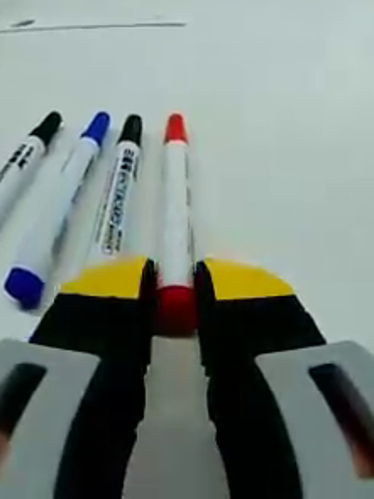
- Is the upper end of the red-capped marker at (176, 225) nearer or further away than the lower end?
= further away
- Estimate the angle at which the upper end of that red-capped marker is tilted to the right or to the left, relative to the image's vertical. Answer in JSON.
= {"direction": "none", "degrees": 0}
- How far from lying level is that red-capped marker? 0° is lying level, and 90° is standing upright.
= 6°
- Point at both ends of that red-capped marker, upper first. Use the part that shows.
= (176, 114) and (176, 335)
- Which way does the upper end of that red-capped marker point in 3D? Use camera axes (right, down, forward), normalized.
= x=-0.02, y=-0.71, z=0.70
